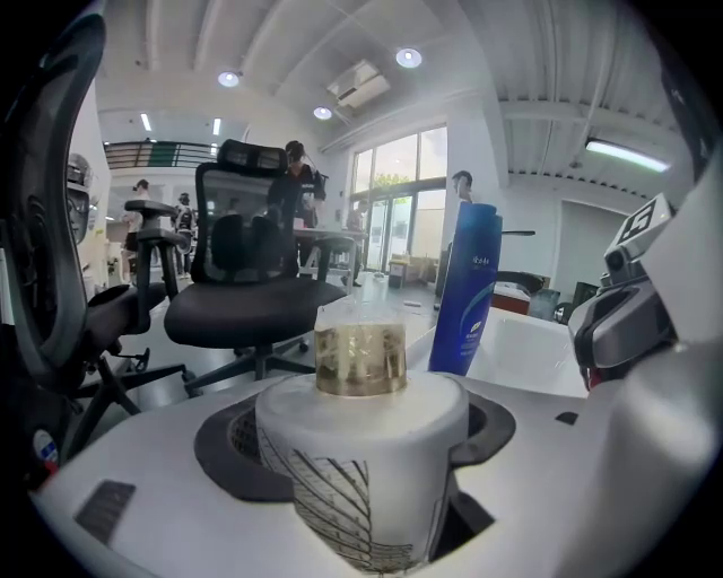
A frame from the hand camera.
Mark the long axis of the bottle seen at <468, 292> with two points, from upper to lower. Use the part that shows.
<481, 204> and <443, 375>
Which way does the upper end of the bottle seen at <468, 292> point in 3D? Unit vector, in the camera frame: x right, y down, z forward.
[0.10, -0.97, -0.22]
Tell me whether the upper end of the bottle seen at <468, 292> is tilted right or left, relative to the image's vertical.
right
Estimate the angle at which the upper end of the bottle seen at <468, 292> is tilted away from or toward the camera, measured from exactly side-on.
toward the camera by 10°
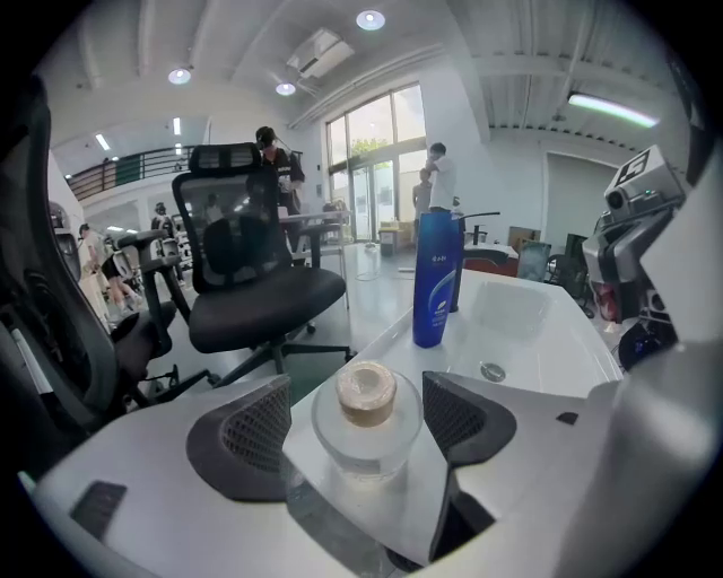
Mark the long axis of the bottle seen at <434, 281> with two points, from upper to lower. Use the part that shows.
<442, 212> and <422, 347>
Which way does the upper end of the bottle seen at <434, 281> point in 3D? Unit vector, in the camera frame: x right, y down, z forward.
[-0.01, -0.93, -0.38]
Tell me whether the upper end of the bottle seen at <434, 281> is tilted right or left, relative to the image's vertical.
right
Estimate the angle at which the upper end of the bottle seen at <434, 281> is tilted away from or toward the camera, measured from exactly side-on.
toward the camera by 21°
